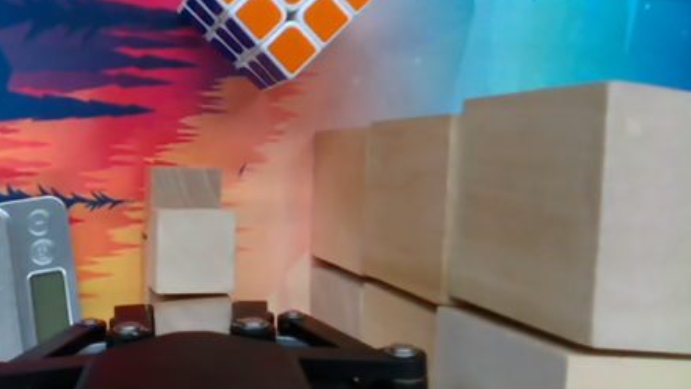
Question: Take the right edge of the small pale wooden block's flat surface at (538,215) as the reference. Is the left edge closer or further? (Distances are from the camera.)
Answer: Further

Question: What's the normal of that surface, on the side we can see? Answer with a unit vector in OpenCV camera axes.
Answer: (-0.92, -0.07, -0.39)

